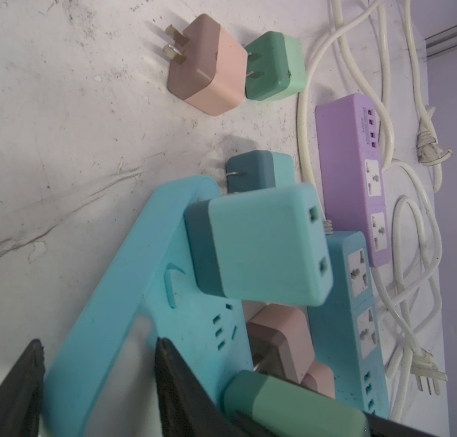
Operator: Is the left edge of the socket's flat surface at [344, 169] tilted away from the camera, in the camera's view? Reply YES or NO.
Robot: YES
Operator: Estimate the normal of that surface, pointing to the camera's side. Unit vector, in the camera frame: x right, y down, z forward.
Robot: x=-0.54, y=0.05, z=-0.84
